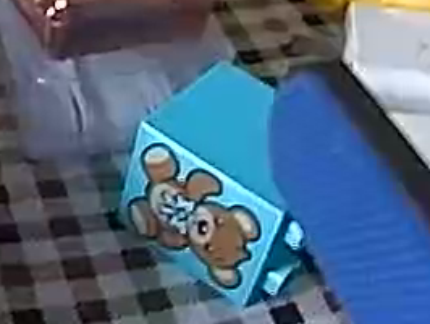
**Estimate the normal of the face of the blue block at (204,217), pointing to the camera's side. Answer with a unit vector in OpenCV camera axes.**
(-0.57, 0.46, -0.68)

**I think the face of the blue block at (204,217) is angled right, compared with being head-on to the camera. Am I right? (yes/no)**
no

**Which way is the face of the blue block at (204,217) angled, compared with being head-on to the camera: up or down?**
down

